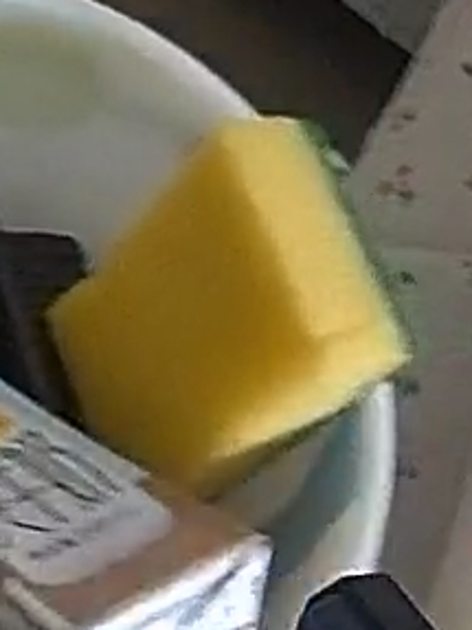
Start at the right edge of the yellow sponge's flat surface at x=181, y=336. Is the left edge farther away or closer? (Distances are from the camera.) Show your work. Normal (right, down, forward): (-0.76, 0.08, -0.64)
Result: farther away
